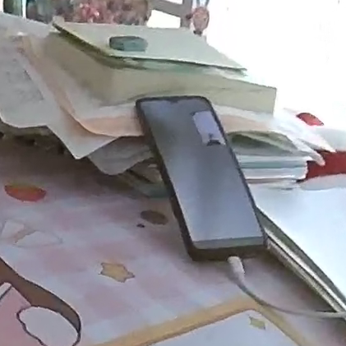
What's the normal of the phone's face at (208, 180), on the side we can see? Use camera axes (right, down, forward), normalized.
x=0.24, y=-0.55, z=-0.80

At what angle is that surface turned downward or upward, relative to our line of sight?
34° up.

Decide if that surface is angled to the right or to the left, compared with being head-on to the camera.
Right.

